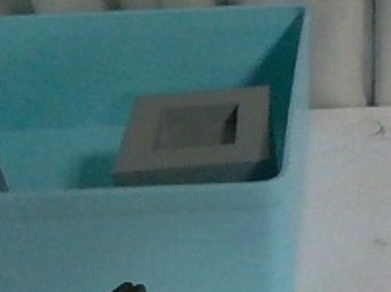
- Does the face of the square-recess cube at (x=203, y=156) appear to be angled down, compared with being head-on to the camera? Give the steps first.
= Normal (right, down, forward): (-0.13, -0.83, -0.54)
Result: No.
